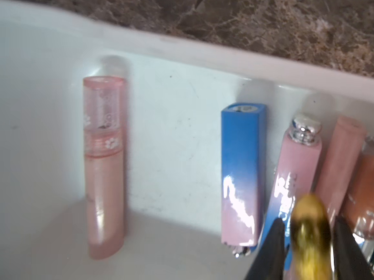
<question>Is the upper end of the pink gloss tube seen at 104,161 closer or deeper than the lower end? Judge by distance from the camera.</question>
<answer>closer</answer>
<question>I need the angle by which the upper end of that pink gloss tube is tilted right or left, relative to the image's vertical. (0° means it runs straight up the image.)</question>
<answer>2° left</answer>
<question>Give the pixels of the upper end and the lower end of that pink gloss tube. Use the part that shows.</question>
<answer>101,76 and 108,256</answer>
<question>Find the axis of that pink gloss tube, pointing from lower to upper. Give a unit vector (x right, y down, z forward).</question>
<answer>(-0.02, -0.92, -0.39)</answer>
